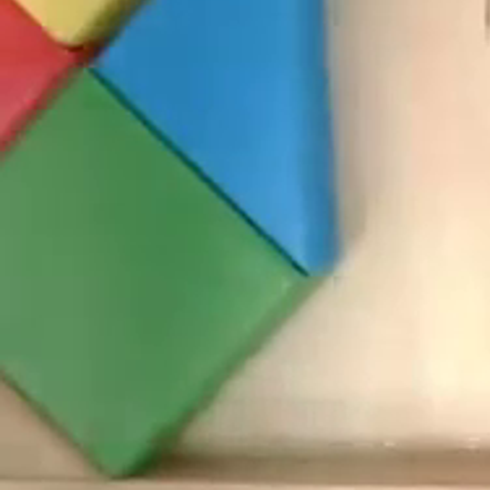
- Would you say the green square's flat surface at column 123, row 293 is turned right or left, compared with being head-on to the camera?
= Left
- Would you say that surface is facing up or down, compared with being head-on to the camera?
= Down
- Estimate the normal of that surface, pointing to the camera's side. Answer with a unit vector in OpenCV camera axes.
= (-0.48, 0.20, -0.85)
